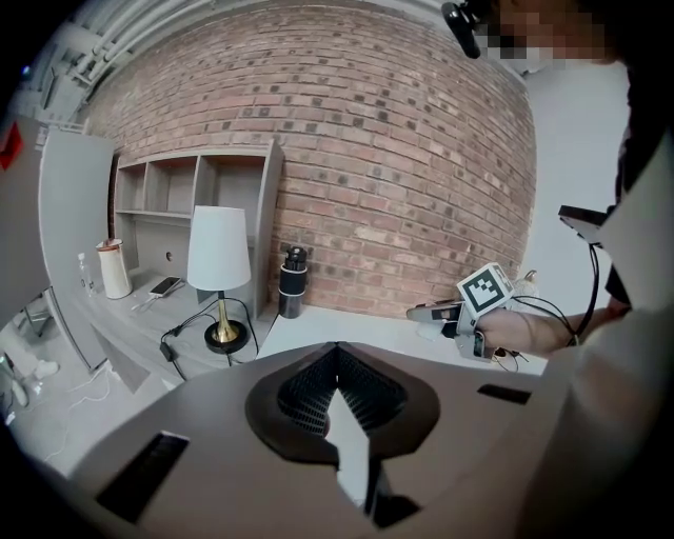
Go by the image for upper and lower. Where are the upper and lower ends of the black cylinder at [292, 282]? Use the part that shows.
[297, 246] and [288, 318]
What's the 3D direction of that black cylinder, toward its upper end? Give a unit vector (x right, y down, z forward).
[0.20, -0.95, -0.25]
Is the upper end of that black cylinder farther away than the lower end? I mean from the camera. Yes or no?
No.
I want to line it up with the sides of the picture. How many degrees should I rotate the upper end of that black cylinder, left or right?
Turn it 7° left.
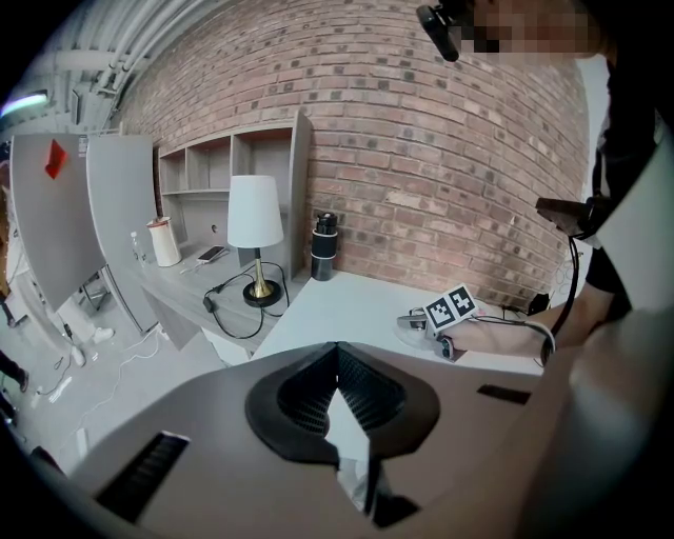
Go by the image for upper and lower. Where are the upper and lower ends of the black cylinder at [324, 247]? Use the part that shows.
[329, 213] and [319, 280]
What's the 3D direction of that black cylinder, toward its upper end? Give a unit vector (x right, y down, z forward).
[0.16, -0.88, -0.44]
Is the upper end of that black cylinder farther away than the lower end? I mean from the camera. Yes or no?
No.
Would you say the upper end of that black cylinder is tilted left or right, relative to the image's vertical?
Right.
